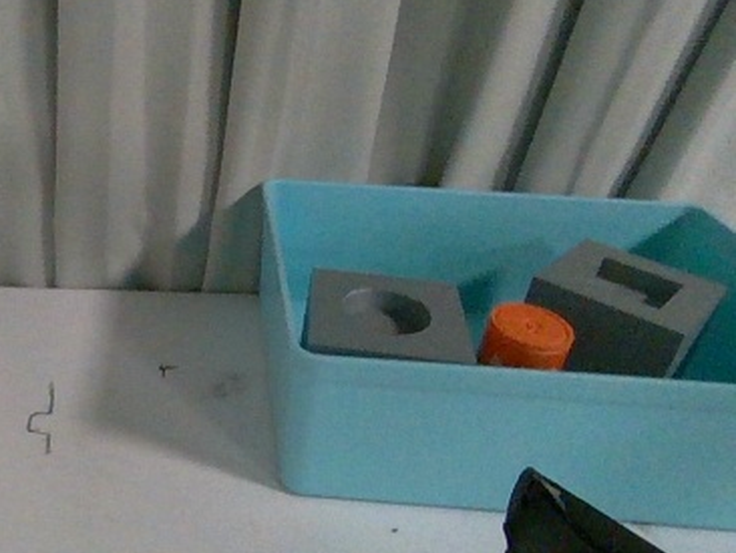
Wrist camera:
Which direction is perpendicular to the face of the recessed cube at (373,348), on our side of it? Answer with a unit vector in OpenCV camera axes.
x=0.14, y=-0.83, z=-0.54
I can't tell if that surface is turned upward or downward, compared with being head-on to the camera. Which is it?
up
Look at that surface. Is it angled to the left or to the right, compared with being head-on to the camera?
right
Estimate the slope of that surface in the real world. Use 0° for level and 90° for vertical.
5°
